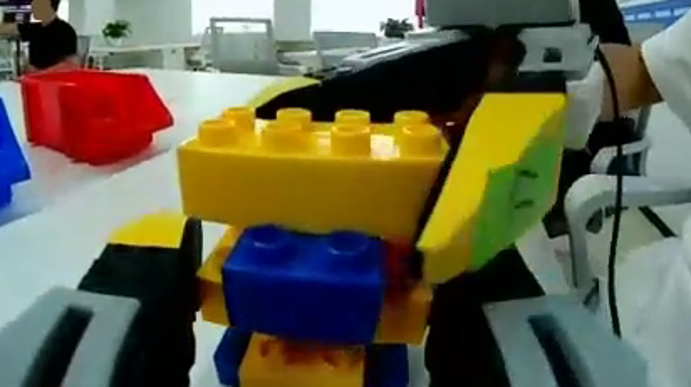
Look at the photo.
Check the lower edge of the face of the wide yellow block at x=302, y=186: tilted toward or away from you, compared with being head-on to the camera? away
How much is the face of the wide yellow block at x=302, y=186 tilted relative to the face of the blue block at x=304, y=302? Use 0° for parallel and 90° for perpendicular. 1°
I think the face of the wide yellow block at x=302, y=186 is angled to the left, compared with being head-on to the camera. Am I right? yep
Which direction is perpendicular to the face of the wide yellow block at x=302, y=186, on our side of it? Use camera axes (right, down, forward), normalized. (-0.09, 0.43, -0.90)
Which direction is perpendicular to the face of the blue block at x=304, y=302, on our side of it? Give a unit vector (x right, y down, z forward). (-0.08, 0.42, -0.90)
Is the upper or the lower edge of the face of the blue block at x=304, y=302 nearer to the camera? upper
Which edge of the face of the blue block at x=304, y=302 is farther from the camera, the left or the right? left
